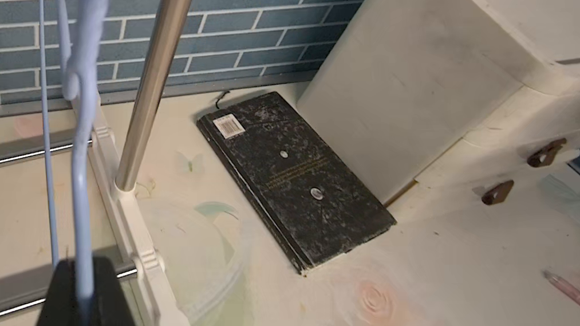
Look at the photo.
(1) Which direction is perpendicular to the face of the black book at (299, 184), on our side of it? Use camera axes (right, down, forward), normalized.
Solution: [0.41, -0.54, -0.74]
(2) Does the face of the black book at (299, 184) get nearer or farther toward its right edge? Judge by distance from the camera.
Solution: farther
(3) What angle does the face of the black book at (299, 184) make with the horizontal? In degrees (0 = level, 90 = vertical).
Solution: 2 degrees
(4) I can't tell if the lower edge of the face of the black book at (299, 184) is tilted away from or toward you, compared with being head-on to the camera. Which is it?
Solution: toward me
